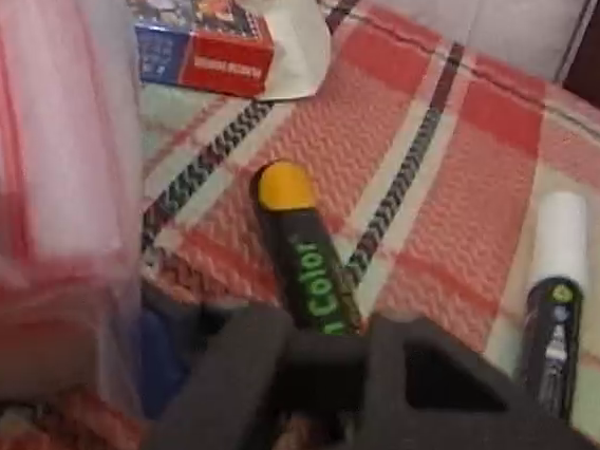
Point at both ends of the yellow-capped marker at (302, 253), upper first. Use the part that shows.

(271, 162) and (331, 343)

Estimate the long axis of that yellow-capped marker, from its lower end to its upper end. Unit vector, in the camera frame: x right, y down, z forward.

(-0.26, -0.69, 0.67)

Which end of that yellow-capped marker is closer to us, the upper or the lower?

The lower end

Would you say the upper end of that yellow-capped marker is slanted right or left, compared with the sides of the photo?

Left

